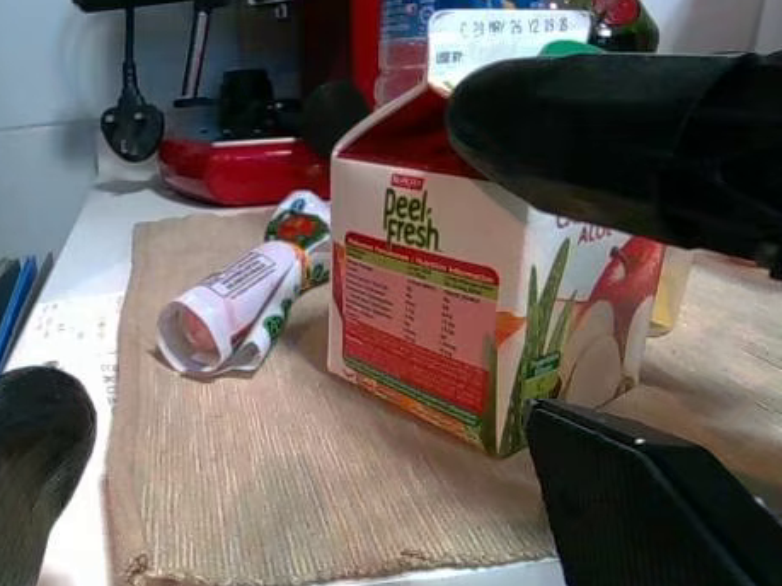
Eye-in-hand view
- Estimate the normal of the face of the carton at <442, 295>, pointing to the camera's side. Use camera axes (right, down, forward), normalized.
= x=-0.68, y=0.24, z=-0.70
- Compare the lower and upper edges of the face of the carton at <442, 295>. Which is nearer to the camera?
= The upper edge
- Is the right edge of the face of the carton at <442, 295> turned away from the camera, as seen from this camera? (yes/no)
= No
